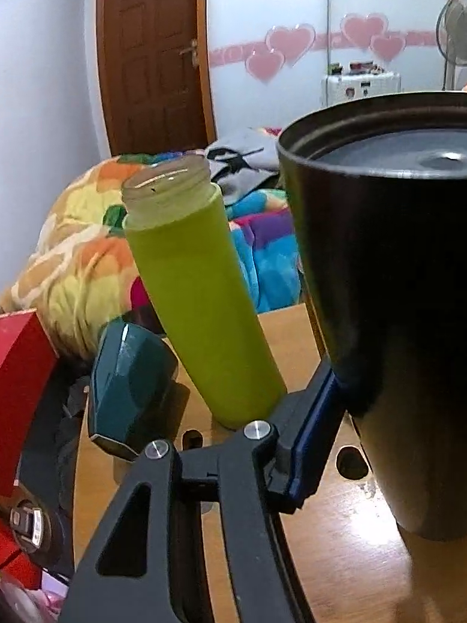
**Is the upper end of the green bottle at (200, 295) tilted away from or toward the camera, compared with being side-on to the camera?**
toward

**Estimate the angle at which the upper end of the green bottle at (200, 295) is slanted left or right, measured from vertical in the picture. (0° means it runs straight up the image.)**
left by 21 degrees

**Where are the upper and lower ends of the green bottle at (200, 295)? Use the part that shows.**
(162, 161) and (259, 421)

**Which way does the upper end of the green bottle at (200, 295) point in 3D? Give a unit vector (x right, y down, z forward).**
x=-0.30, y=-0.79, z=-0.54

